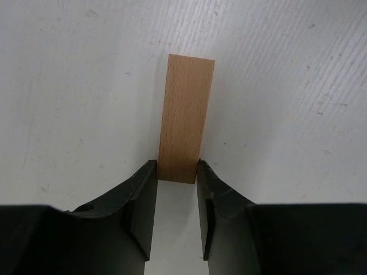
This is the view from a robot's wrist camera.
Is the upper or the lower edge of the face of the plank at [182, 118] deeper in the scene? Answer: Lower
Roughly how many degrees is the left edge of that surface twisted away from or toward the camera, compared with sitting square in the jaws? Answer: 3 degrees away
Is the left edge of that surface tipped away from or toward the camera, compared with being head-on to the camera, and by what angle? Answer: 4 degrees away
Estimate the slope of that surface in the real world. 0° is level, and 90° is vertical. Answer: 2 degrees
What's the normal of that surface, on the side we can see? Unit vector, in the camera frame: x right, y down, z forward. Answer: (-0.05, 0.28, -0.96)
